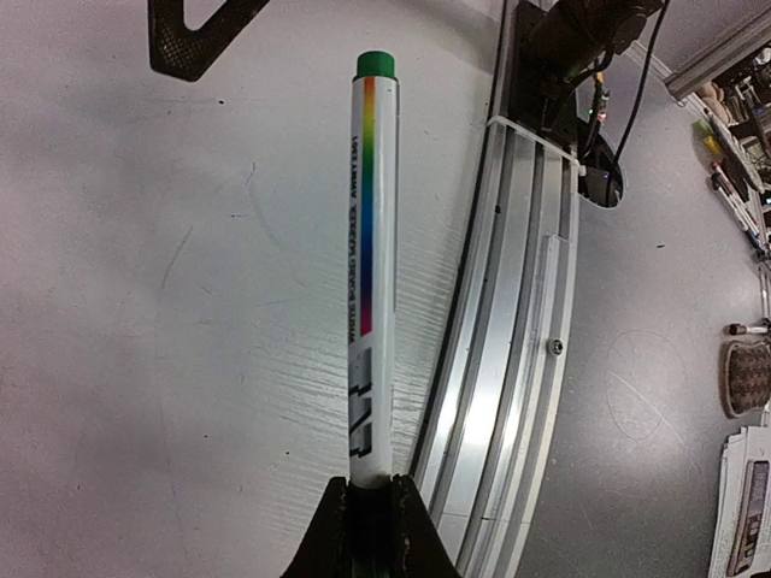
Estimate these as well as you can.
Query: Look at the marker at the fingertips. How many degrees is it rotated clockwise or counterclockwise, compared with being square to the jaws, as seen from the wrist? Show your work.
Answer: Ends: upper (375, 52); lower (368, 489)
Axis, lower to upper (right, down, forward): [0.02, -1.00, -0.04]
Fingers: [-0.02, -0.45, 0.90]
Result: clockwise by 1 degree
